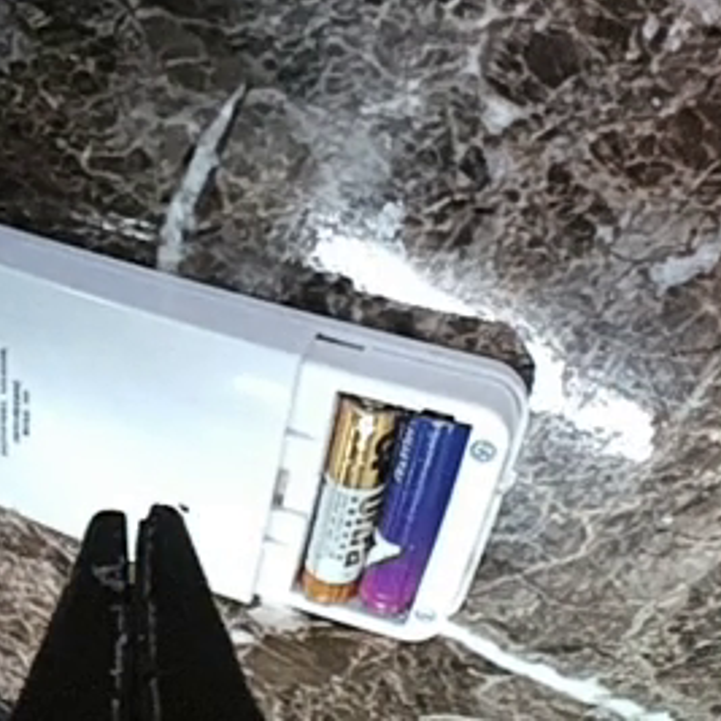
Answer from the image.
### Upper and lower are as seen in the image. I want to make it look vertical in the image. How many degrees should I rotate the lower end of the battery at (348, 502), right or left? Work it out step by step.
Ends: lower (322, 604); upper (372, 400)
Result: turn it 14 degrees right

